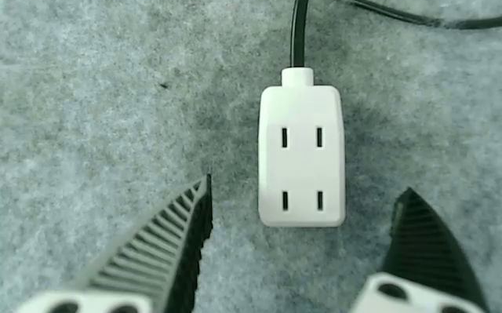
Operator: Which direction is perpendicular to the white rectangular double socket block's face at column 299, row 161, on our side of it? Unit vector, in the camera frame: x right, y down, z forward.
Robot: (-0.10, -0.02, -0.99)
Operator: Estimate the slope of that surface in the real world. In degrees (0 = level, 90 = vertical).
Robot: 7°.
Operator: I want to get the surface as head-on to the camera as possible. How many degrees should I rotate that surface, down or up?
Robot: 0°.
